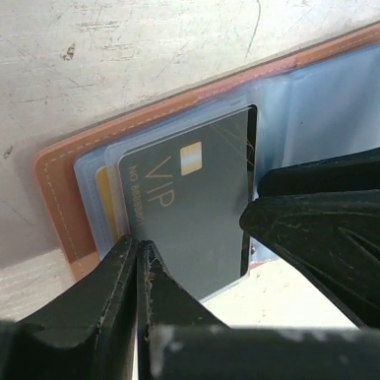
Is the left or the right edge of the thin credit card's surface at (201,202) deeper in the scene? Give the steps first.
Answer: Normal (right, down, forward): (0.51, 0.47, -0.72)
Result: Right
